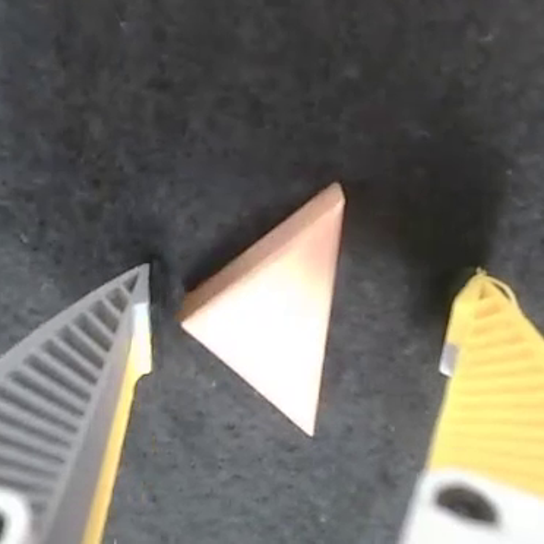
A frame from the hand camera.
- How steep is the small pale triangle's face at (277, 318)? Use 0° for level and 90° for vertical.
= 4 deg
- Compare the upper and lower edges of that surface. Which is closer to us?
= upper
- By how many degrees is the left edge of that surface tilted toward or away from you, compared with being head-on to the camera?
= toward by 6 deg
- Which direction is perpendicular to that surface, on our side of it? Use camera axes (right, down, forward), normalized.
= (0.08, 0.56, -0.82)
